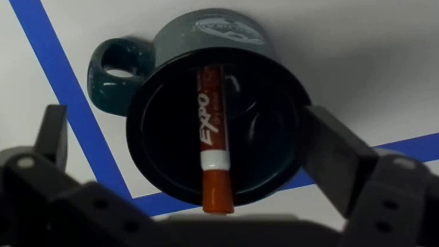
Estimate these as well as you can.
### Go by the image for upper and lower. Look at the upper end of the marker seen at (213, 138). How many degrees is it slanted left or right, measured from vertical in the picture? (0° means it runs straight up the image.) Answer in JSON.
{"direction": "left", "degrees": 4}

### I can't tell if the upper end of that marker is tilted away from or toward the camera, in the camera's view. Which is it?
Away

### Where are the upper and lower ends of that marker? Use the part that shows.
(208, 66) and (218, 214)

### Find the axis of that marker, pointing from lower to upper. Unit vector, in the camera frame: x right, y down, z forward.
[-0.05, -0.95, 0.30]

